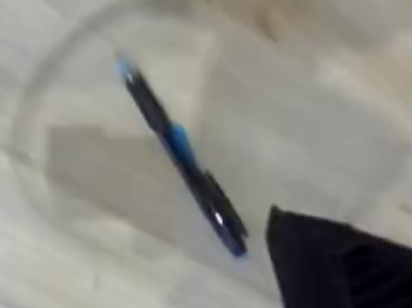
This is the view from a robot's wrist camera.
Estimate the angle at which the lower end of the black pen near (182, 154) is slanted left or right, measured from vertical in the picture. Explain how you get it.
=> Ends: lower (246, 253); upper (118, 56)
Result: 33° right
